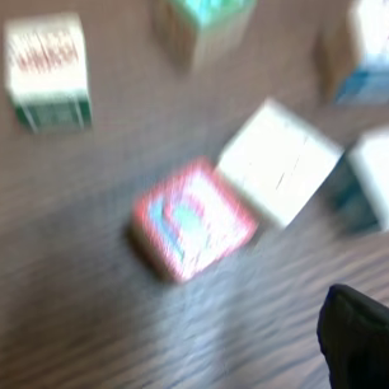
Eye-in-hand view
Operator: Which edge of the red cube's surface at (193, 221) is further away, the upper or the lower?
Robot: The upper edge.
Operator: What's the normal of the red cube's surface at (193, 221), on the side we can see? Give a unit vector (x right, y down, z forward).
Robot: x=0.11, y=-0.32, z=-0.94
